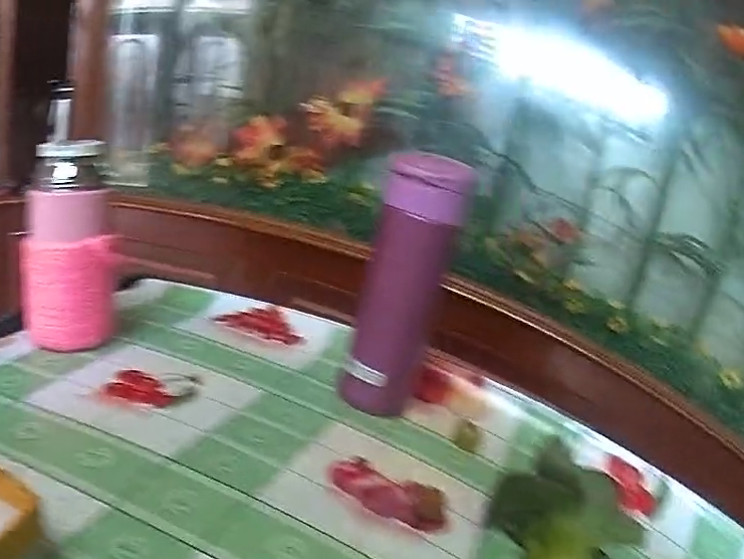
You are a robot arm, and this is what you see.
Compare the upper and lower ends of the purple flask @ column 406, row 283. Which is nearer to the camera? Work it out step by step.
Ends: upper column 434, row 152; lower column 372, row 415
Axis, lower to upper (right, down, forward): (0.23, -0.95, -0.23)
Result: Upper
